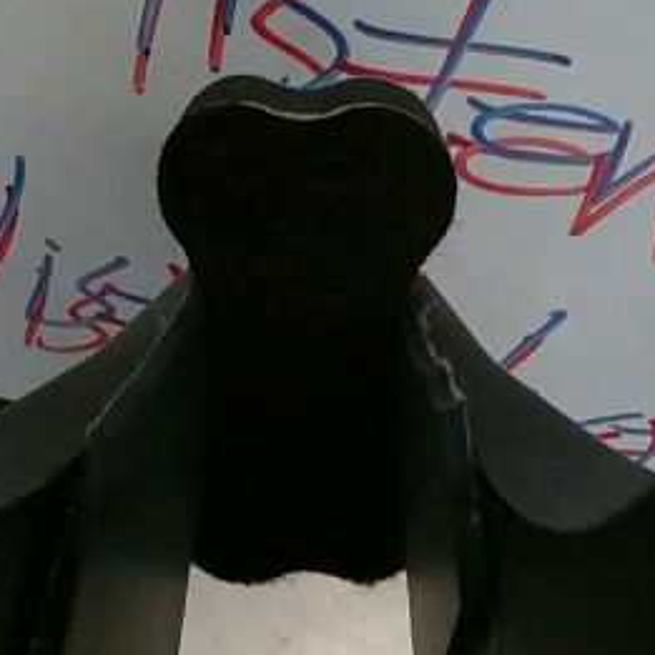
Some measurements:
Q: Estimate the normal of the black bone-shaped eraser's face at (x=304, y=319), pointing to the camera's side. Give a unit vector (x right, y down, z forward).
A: (0.00, 0.37, -0.93)
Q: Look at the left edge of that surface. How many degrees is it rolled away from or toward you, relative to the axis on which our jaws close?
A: toward by 1°
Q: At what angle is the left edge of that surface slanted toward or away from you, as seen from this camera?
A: away by 1°
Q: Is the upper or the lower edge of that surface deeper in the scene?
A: lower
